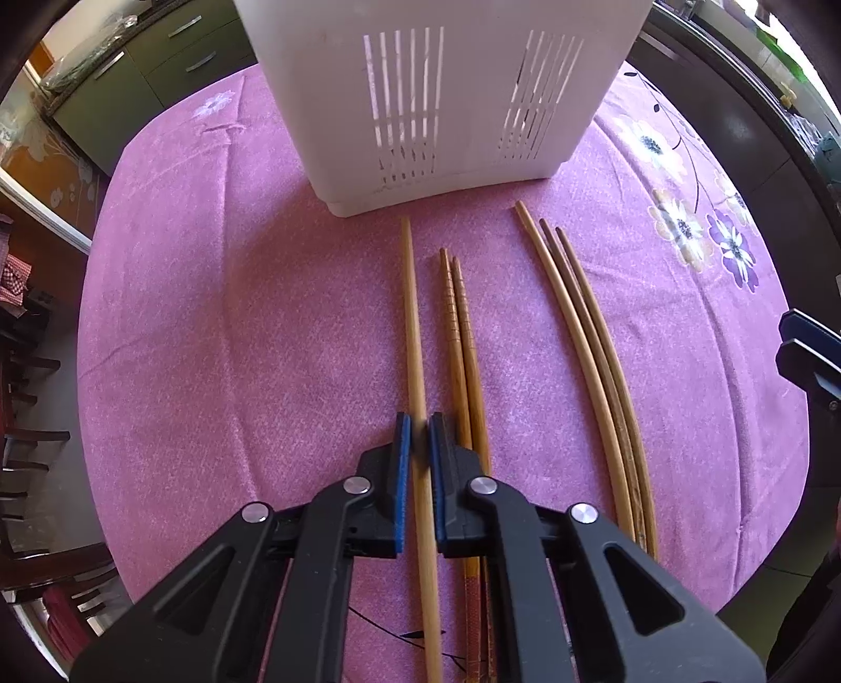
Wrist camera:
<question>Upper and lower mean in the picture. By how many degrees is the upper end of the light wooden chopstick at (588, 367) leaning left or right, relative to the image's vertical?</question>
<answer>18 degrees left</answer>
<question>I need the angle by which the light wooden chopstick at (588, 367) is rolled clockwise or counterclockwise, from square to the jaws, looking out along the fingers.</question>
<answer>19 degrees counterclockwise</answer>
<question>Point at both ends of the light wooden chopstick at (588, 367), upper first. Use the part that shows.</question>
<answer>(517, 201) and (627, 542)</answer>
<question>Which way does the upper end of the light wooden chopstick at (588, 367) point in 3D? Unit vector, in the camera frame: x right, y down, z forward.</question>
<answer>x=-0.28, y=-0.93, z=0.22</answer>
